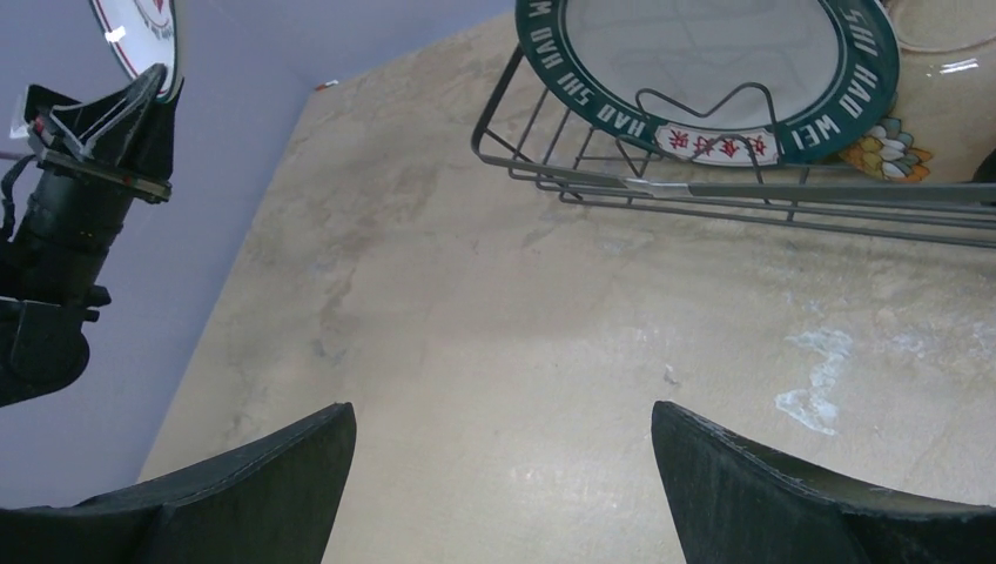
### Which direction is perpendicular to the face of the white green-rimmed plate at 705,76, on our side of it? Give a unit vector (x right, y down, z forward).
(-0.45, 0.87, -0.20)

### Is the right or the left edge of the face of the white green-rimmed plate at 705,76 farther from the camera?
left

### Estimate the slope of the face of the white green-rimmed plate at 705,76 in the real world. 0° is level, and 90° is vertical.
88 deg

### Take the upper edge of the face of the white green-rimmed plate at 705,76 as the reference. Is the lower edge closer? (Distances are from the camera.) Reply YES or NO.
NO

